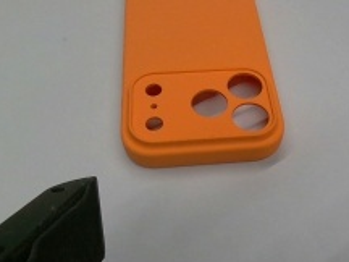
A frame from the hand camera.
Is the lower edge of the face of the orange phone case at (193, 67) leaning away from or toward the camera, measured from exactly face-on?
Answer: toward the camera
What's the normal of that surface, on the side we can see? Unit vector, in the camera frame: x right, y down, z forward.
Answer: (-0.08, -0.63, -0.78)
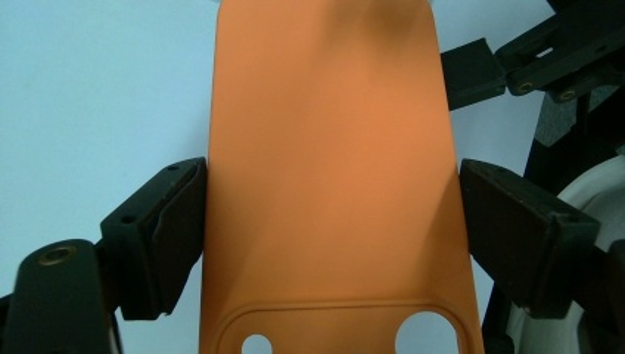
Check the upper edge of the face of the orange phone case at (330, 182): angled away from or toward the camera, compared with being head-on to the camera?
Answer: away from the camera
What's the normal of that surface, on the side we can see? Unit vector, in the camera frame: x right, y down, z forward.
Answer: (0.04, -0.24, -0.97)
